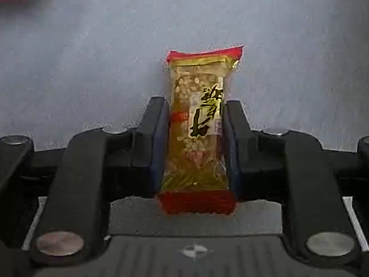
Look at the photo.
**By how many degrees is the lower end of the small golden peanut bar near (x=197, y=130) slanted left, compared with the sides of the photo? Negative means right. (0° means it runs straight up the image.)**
4

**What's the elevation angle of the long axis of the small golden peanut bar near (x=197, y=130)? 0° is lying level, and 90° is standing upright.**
11 degrees.

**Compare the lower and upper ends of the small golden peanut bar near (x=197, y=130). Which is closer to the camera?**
Lower.

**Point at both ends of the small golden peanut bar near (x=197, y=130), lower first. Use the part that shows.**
(x=191, y=216) and (x=202, y=44)

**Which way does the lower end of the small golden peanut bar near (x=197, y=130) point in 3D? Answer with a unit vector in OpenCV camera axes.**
x=-0.07, y=0.85, z=-0.53

